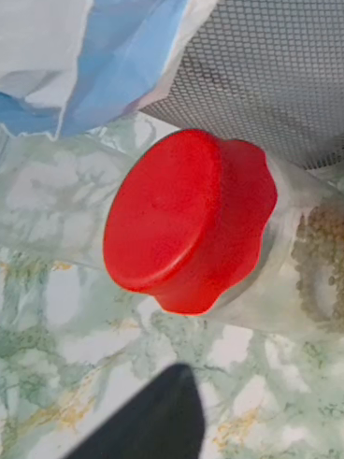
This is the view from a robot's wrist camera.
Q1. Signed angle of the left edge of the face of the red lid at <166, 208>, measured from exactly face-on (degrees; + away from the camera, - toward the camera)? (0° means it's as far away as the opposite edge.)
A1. 47

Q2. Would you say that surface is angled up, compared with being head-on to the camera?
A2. yes

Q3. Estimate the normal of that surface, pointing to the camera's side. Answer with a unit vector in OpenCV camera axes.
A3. (-0.68, -0.31, -0.66)

